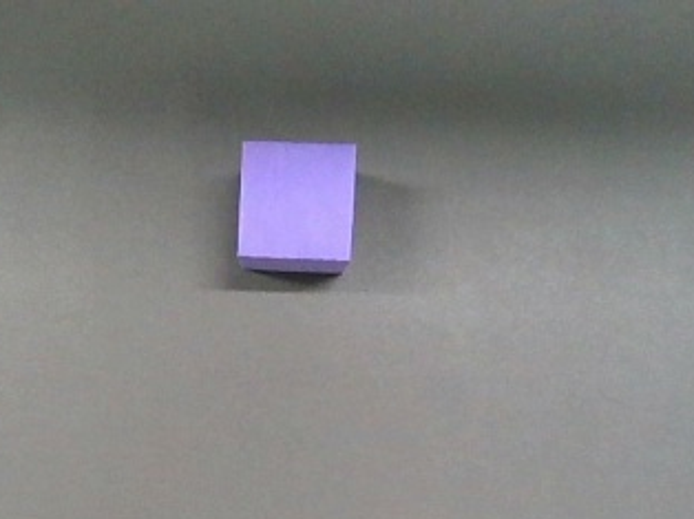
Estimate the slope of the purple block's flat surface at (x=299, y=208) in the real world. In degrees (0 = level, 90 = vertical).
3°.
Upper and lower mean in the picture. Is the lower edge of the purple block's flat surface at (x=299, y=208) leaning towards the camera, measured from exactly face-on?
Yes.
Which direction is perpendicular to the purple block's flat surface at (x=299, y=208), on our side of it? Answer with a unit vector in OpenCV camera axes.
x=0.02, y=-0.11, z=-0.99
